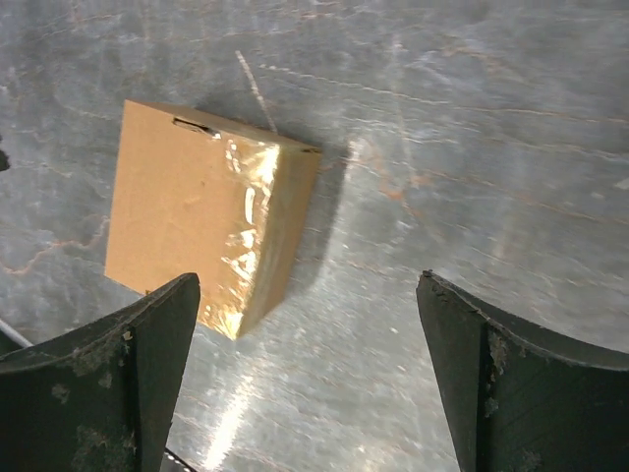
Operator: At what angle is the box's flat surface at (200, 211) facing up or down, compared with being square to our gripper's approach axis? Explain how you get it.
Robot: Normal (right, down, forward): (-0.35, 0.18, -0.92)
Fingers: (-0.02, -0.77, 0.64)
Result: up by 39 deg
